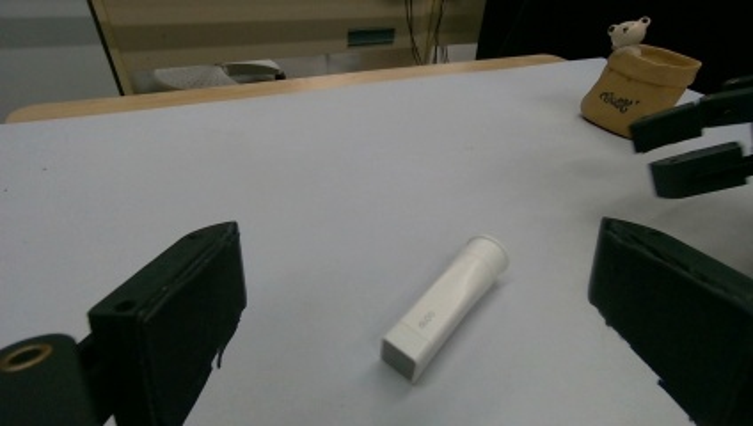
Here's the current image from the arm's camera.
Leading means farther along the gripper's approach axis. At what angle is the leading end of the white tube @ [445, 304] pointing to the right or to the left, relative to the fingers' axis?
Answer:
41° right
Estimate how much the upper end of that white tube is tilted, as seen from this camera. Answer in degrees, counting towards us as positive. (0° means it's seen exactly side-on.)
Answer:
-38
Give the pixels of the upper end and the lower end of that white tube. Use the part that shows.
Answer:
[499, 242] and [390, 367]
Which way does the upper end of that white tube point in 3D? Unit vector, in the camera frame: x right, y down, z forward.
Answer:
[0.64, -0.46, 0.61]
